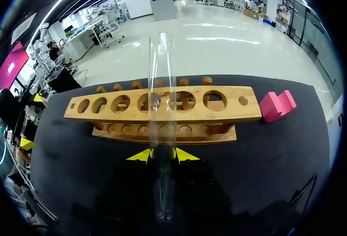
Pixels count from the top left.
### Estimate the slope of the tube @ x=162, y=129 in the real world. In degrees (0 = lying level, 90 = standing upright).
27°

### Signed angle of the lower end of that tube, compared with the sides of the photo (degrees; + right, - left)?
1

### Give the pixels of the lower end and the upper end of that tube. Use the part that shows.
x=164, y=224 and x=162, y=33

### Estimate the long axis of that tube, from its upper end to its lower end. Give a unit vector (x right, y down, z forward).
(0.01, 1.00, 0.00)

